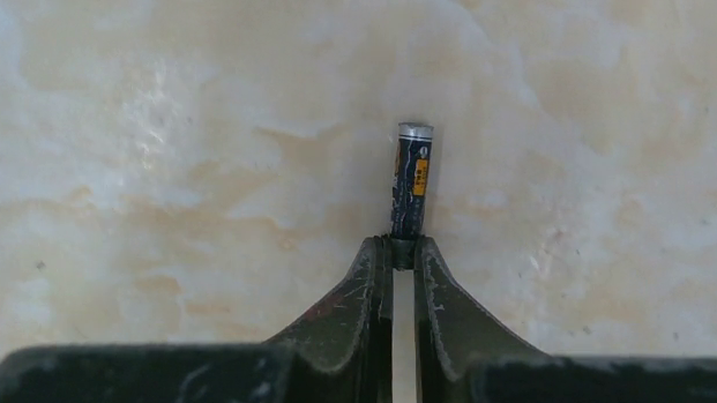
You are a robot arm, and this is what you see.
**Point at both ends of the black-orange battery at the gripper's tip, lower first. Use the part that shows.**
<405, 239> and <416, 123>

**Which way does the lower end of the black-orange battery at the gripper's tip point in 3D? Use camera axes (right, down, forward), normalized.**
x=-0.08, y=0.97, z=0.22

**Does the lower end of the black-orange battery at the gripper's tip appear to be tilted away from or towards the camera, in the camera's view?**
away

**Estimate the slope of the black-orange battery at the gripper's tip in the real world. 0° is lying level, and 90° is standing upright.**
4 degrees

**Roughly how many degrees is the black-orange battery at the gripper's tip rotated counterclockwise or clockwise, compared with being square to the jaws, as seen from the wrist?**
7 degrees clockwise

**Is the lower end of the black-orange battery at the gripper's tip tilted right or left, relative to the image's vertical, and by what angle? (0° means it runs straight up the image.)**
6 degrees left

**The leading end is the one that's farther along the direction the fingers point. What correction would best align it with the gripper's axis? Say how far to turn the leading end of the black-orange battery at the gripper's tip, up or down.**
turn it 50 degrees down

